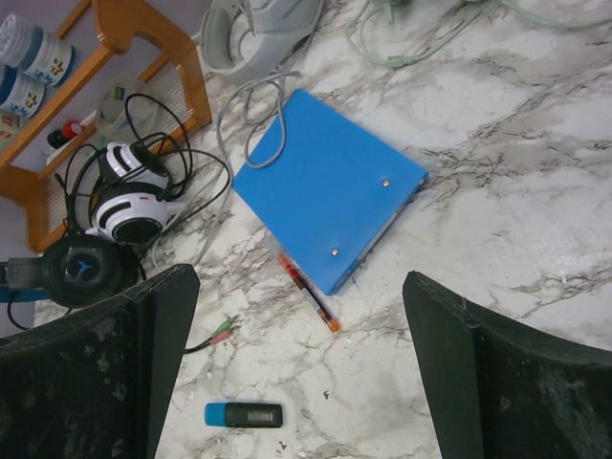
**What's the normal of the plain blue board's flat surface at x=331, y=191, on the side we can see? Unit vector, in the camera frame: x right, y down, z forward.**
[-0.58, -0.24, -0.78]

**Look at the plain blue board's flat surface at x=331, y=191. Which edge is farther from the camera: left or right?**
left

